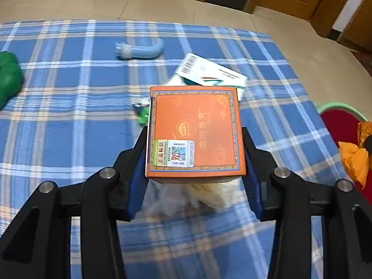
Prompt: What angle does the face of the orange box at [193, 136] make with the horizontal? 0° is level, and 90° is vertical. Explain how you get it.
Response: Normal (right, down, forward): [-0.03, -0.26, -0.96]
Up: [0.19, -0.46, -0.87]
Result: 18°

